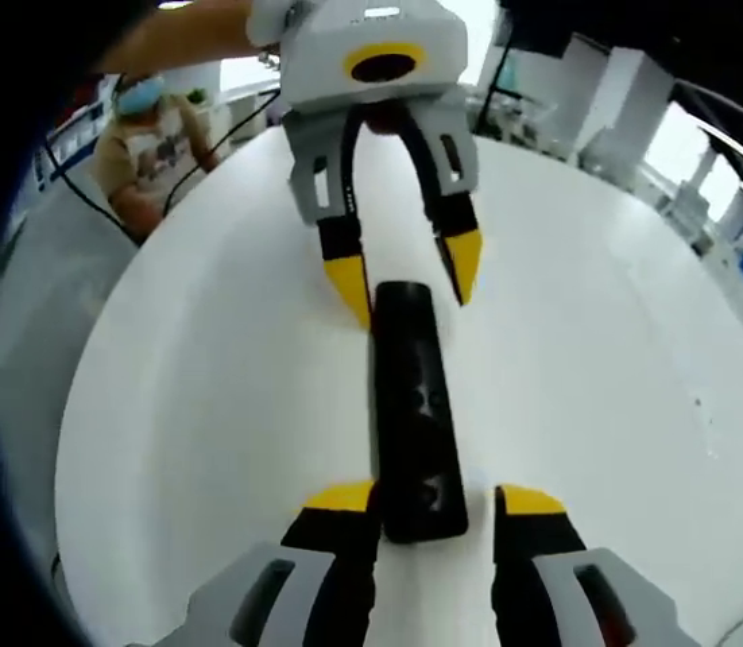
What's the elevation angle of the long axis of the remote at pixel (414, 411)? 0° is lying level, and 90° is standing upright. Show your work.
Ends: upper (402, 280); lower (430, 541)
Axis, lower to upper (right, down, forward): (0.00, -0.79, 0.62)
Up: (0.02, -0.62, -0.79)
Result: 0 degrees
